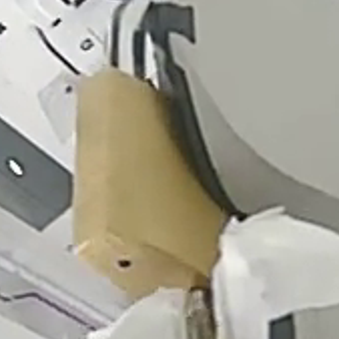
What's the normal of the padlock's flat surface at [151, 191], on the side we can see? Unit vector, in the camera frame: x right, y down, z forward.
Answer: (0.60, -0.46, -0.66)
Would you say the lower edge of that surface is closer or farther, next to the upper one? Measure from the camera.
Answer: closer
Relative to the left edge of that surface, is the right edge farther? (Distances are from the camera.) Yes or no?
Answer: yes
